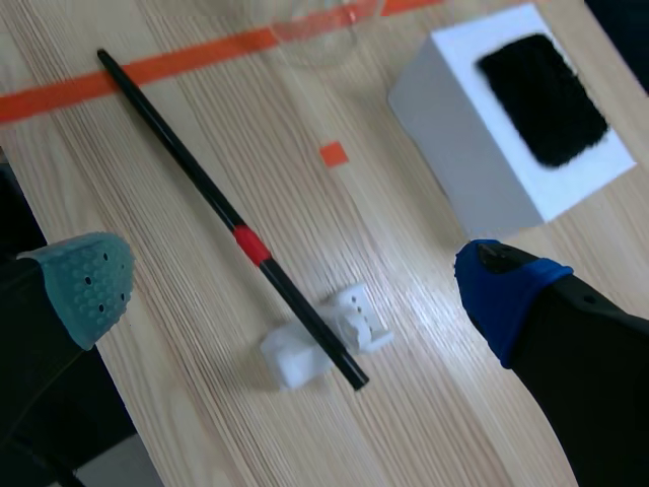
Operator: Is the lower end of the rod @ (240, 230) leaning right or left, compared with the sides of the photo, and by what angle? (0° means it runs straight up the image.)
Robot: 38° right
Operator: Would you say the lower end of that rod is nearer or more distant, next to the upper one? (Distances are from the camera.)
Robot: nearer
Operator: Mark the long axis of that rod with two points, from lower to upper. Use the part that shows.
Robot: (364, 385) and (98, 50)
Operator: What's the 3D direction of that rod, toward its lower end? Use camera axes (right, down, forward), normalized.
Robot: [0.63, 0.76, -0.16]
